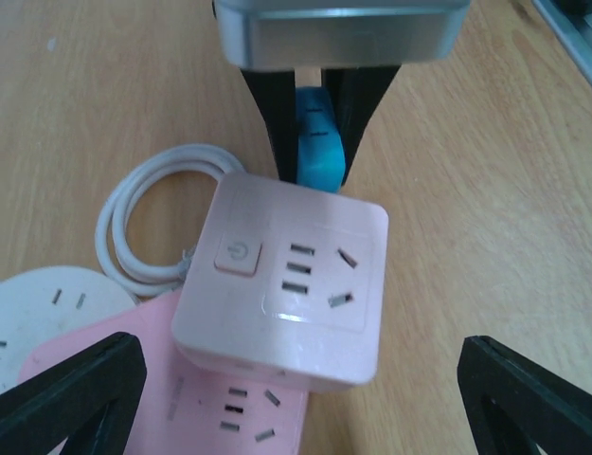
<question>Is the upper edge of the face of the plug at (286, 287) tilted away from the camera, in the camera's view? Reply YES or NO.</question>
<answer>YES</answer>
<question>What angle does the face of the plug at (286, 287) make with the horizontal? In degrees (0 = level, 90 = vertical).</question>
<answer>17°</answer>
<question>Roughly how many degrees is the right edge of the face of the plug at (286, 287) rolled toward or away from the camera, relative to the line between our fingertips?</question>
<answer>Away by 5°</answer>
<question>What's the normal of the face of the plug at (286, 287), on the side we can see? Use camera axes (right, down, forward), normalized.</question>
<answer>(0.07, -0.40, -0.92)</answer>
